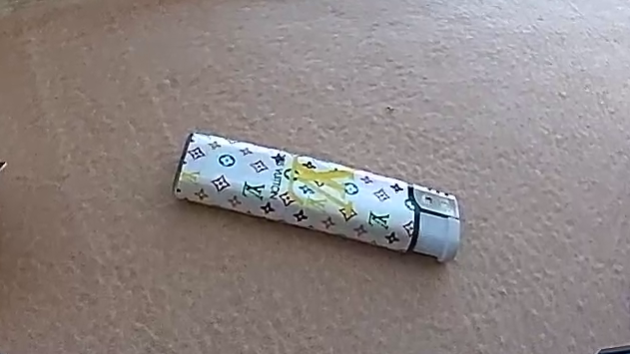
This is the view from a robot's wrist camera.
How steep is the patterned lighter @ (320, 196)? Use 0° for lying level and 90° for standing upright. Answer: 0°
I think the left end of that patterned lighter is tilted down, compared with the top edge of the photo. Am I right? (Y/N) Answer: N
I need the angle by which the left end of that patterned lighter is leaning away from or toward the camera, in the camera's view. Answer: toward the camera by 5°
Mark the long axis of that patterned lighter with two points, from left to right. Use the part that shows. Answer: (178, 164) and (461, 234)
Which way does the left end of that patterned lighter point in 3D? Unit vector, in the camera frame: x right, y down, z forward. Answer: [-0.97, -0.24, -0.07]
